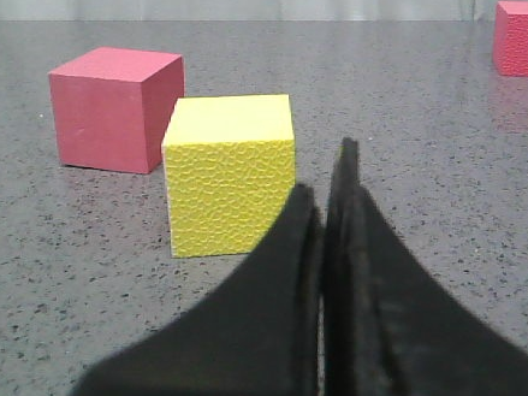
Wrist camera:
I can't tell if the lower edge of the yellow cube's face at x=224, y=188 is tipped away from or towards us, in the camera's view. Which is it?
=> away
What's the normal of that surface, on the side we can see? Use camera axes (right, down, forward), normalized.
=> (0.01, 0.48, -0.88)
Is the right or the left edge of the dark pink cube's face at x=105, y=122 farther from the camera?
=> left
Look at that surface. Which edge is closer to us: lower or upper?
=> upper
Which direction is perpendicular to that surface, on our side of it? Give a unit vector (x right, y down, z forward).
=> (-0.28, 0.48, -0.83)
